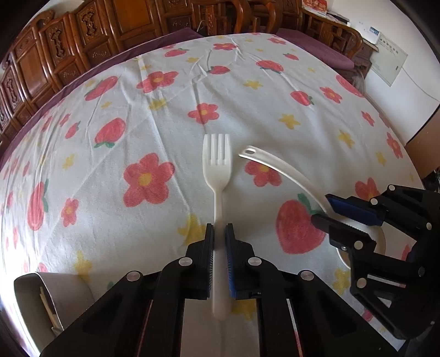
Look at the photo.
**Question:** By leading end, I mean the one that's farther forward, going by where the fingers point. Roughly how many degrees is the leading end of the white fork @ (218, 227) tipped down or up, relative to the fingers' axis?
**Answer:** Up by 53 degrees

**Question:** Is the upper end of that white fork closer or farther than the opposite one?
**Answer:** Farther

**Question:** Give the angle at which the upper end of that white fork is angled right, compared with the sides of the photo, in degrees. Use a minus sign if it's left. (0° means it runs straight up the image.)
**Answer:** -2

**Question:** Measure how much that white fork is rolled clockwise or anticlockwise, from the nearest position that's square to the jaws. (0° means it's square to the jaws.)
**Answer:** Anticlockwise by 2 degrees

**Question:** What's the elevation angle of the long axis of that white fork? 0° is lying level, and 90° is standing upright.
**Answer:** 1 degree

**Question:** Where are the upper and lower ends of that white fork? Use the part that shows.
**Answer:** (216, 133) and (222, 320)

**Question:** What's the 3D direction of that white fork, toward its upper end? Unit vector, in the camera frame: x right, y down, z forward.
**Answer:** (-0.03, -0.91, 0.41)

